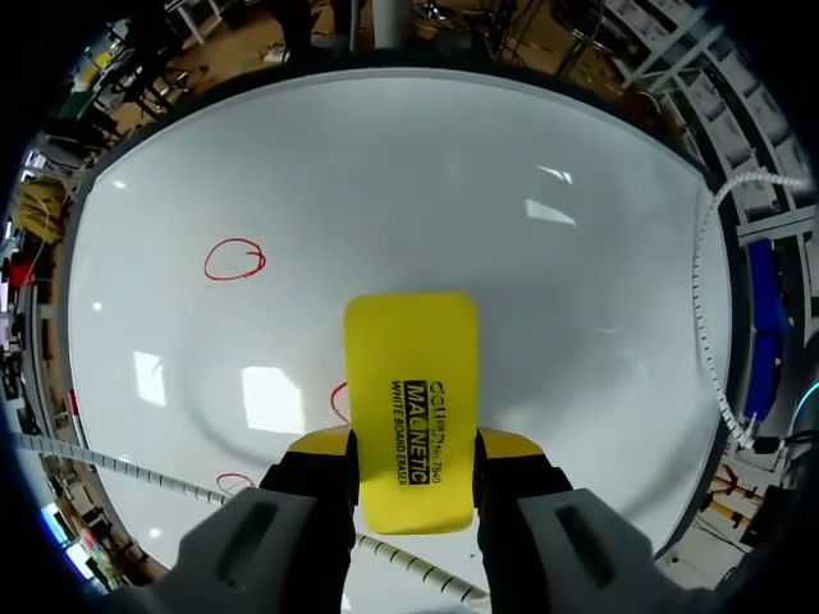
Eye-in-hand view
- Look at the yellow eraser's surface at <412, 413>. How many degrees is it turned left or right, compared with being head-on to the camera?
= 0 degrees
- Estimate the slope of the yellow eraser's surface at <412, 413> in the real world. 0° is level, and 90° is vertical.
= 3 degrees
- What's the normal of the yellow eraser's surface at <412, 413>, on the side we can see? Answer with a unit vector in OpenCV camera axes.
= x=-0.01, y=-0.07, z=-1.00
